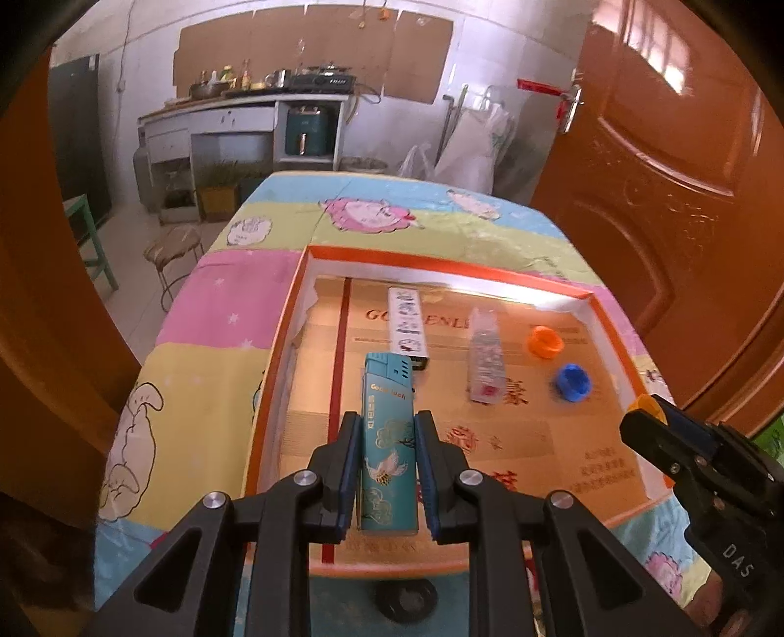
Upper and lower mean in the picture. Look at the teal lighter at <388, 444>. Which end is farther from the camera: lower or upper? The upper end
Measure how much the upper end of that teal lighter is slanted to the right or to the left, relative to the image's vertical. To the left by 1 degree
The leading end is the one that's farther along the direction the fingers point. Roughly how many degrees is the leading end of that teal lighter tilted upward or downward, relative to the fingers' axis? Upward by 38 degrees
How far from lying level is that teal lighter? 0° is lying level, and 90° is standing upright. 4 degrees
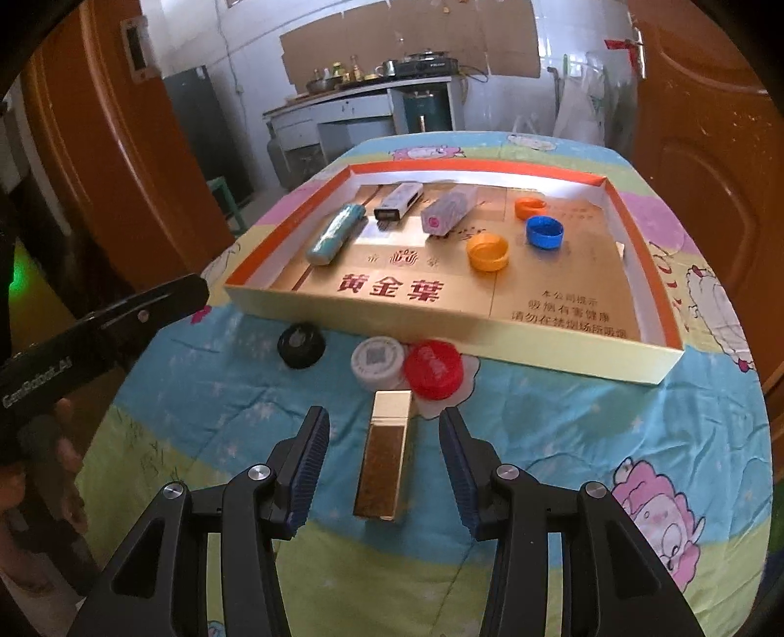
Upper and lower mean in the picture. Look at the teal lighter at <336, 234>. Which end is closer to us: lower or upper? The lower end
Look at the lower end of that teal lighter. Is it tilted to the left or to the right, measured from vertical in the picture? To the left
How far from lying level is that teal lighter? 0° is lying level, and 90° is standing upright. 2 degrees
